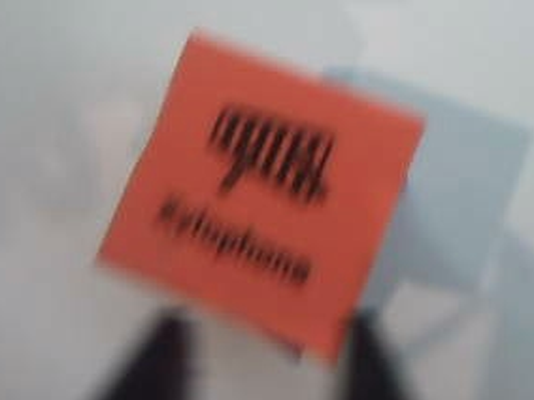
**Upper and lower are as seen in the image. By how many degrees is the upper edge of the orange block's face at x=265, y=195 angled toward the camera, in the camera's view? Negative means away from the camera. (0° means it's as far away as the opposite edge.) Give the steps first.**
Normal (right, down, forward): (-0.19, 0.12, -0.98)
Result: 7

